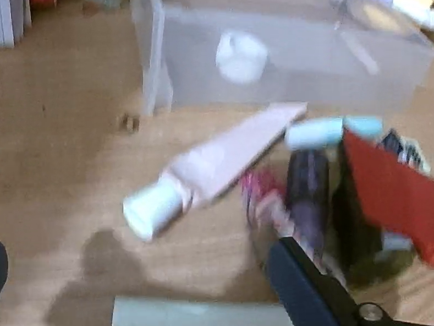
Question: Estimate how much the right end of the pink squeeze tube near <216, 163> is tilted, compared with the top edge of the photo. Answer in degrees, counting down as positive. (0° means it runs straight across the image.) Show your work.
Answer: Ends: right <301, 98>; left <128, 225>
Result: -36

